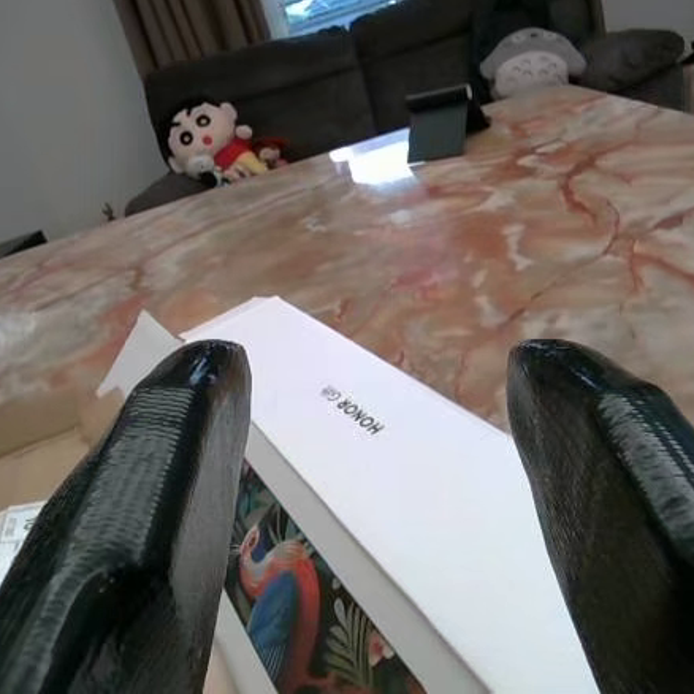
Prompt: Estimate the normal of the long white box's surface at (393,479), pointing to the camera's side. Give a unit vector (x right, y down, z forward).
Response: [-0.29, -0.84, -0.45]

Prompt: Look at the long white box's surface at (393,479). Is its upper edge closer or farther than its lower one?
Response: Farther

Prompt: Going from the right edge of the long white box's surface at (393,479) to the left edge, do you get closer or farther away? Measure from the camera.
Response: Farther away

